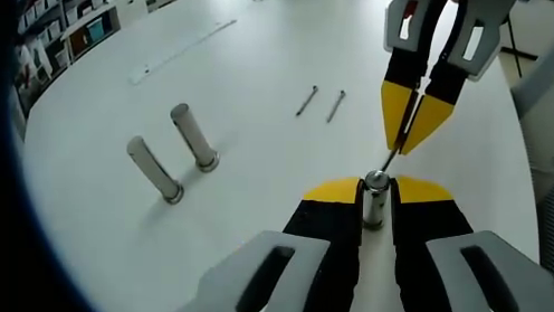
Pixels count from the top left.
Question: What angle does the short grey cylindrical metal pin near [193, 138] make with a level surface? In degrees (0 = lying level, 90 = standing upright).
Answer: 89°

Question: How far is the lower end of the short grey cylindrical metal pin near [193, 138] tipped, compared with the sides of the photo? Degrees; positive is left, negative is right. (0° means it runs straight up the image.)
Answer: -31

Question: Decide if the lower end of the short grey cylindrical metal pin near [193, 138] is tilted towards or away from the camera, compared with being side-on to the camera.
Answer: Away from the camera

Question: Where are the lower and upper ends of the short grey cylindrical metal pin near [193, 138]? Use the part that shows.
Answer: [213, 168] and [176, 106]

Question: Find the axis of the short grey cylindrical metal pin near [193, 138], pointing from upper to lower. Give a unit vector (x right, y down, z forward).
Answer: (0.23, 0.60, 0.77)

